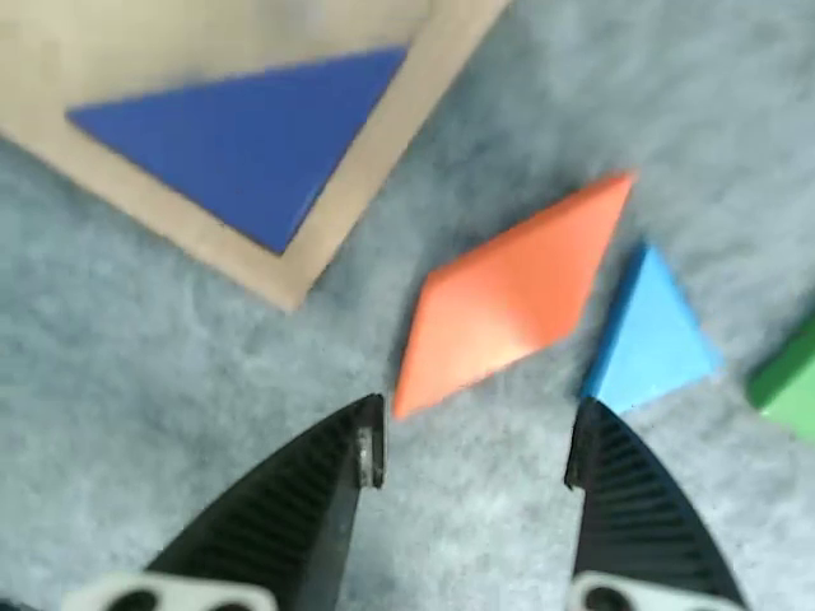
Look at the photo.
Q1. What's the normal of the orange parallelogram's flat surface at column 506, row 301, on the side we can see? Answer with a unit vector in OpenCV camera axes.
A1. (-0.06, 0.43, -0.90)

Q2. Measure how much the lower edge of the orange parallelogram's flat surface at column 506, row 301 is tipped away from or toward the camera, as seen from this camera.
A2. Away by 25°.

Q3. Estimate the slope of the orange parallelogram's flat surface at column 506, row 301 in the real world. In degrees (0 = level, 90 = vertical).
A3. 2°.

